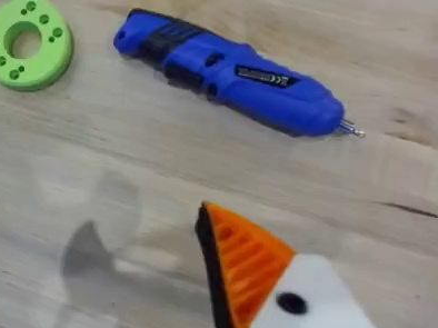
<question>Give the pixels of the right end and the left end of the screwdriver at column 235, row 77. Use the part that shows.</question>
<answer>column 363, row 137 and column 120, row 23</answer>
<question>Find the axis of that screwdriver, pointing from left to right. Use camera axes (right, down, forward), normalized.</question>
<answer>(0.88, 0.48, 0.05)</answer>
